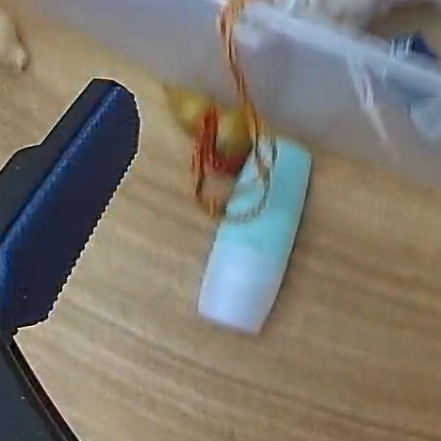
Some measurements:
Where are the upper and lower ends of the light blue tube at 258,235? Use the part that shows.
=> 292,141 and 224,327
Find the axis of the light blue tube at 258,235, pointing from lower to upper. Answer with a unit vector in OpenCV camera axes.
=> (0.36, -0.88, 0.30)
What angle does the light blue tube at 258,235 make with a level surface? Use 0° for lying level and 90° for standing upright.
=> 1 degree
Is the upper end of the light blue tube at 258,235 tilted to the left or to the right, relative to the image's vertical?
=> right
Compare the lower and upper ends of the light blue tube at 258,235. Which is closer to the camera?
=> lower
